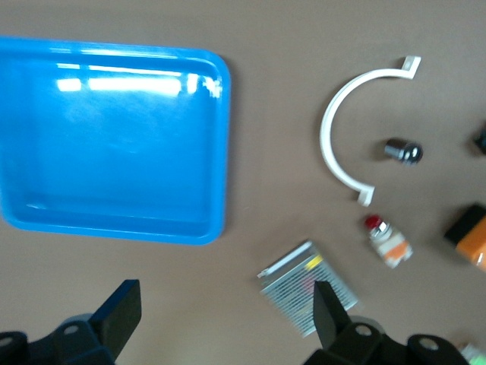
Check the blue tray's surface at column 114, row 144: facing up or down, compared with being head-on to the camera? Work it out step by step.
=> Normal (right, down, forward): (-0.04, 0.28, -0.96)
Result: down
